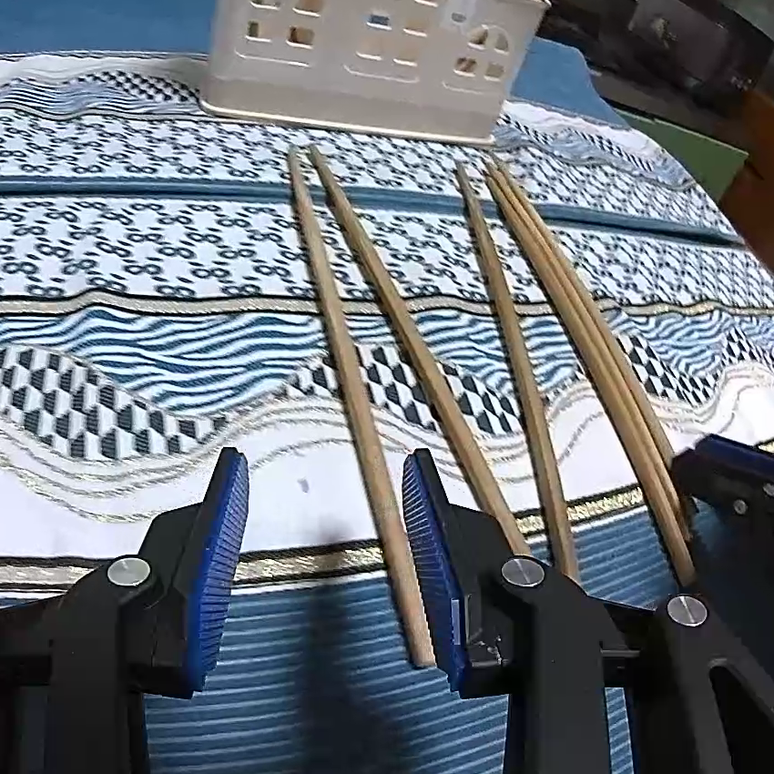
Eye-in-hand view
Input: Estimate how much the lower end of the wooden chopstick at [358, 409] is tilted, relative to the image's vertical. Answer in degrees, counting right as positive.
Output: 15
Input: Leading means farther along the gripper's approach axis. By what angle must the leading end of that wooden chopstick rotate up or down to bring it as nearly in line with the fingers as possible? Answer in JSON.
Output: {"turn": "down", "degrees": 35}
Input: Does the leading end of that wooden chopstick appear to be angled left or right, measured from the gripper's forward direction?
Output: Left.
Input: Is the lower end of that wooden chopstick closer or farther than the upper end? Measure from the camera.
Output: Closer.
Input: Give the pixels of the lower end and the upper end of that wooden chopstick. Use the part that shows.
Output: [426, 667] and [287, 149]
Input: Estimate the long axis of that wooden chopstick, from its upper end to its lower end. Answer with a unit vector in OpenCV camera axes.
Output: (0.26, 0.82, -0.51)
